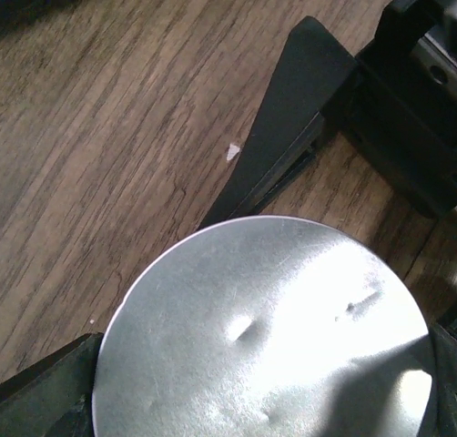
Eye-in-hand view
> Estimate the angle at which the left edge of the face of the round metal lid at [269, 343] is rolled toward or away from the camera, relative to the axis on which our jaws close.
5 degrees toward the camera
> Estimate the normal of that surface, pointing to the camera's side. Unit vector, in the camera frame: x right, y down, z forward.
x=-0.02, y=-0.18, z=-0.98
